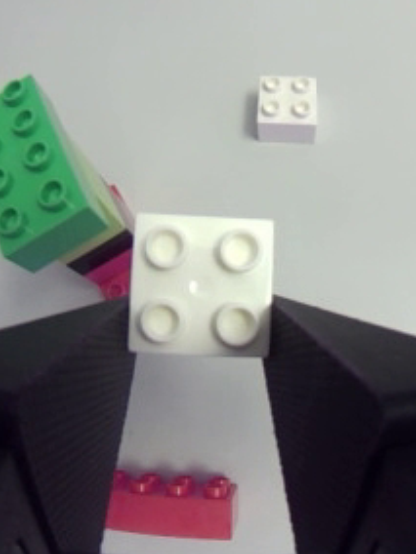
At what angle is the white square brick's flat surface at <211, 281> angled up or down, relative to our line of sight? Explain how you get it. Normal (right, down, forward): (0.11, 0.03, -0.99)
Result: 3° down.
